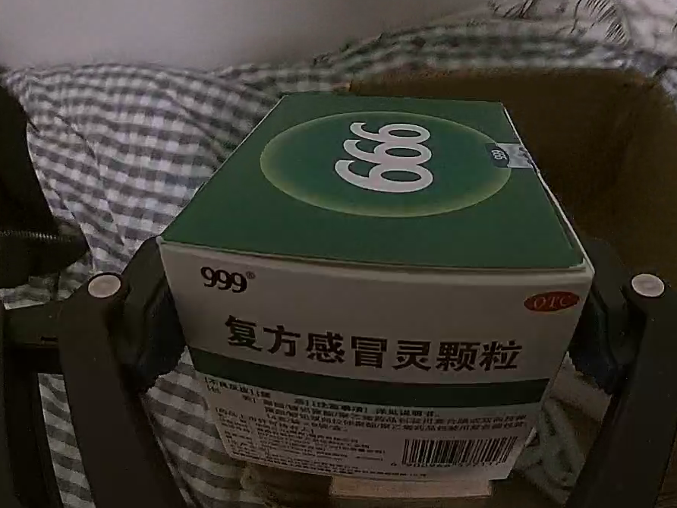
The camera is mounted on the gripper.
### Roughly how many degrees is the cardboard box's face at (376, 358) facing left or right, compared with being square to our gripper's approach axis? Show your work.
Normal (right, down, forward): (-0.18, 0.59, -0.79)
Fingers: (0.06, -0.62, 0.78)
Result: 7 degrees left

